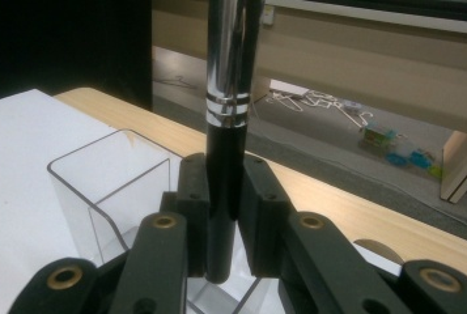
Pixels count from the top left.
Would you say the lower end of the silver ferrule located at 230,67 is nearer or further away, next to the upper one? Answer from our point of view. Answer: Further away.
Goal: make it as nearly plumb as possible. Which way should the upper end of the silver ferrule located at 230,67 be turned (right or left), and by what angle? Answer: Turn it 5 deg right.
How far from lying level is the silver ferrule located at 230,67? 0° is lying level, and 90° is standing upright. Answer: 85 deg.
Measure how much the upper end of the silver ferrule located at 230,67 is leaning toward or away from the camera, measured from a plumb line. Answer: 1 deg away from the camera.
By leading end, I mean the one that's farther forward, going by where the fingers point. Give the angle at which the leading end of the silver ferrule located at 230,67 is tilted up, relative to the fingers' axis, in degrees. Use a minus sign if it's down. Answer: -74
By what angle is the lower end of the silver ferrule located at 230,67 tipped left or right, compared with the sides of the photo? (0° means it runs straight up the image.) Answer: 4 deg left.
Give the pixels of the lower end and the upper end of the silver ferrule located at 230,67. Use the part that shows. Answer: 226,127 and 235,0
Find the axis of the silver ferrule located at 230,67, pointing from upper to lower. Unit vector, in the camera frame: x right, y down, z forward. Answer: x=-0.08, y=0.84, z=0.54
